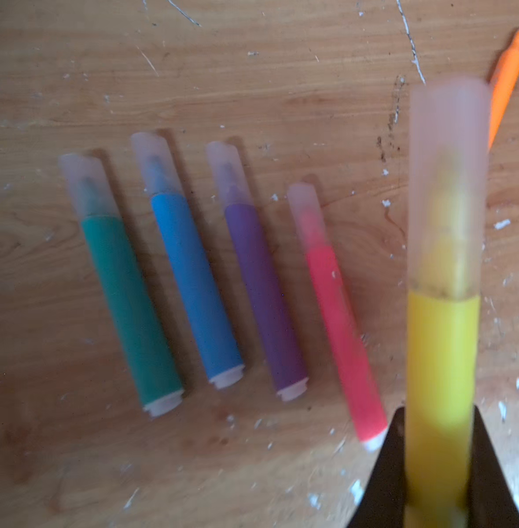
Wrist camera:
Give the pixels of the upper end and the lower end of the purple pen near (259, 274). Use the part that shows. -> (219, 141) and (296, 397)
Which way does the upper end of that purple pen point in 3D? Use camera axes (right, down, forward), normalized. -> (-0.27, -0.92, 0.29)
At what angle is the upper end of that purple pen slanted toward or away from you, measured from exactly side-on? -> 17° away.
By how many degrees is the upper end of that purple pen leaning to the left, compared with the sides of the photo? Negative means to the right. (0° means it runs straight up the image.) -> 17
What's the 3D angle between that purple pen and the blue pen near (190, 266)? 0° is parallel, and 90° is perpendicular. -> 3°.
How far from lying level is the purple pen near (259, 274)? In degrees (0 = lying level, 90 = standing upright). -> 0°.
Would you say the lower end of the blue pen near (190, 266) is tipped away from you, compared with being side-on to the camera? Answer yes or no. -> No.
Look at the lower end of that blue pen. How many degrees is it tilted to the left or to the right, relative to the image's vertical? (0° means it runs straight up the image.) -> 19° right.
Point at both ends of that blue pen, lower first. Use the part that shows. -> (230, 385) and (145, 132)
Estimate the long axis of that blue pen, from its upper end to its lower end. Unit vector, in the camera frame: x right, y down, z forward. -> (0.31, 0.90, -0.31)
